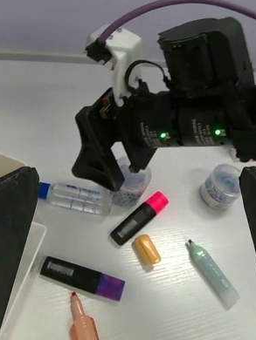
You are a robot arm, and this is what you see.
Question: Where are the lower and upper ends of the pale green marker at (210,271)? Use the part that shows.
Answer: (235,304) and (188,240)

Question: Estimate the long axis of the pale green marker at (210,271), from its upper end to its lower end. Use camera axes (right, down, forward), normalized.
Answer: [0.55, 0.75, -0.38]

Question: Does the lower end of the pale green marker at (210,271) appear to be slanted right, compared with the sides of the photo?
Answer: Yep.

